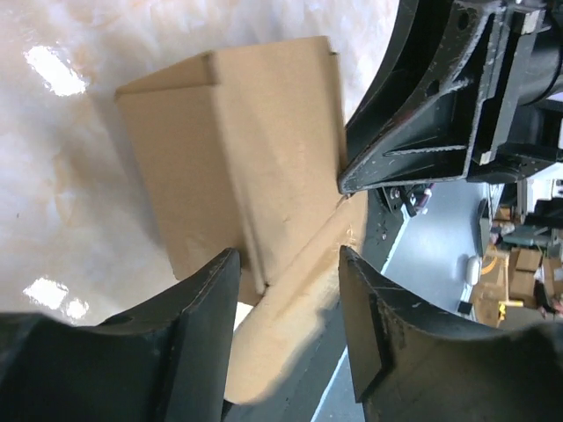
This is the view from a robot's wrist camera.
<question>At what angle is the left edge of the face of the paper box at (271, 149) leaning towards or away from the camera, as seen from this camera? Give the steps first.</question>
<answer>Normal (right, down, forward): (0.82, 0.07, -0.57)
Result: 53 degrees towards</answer>
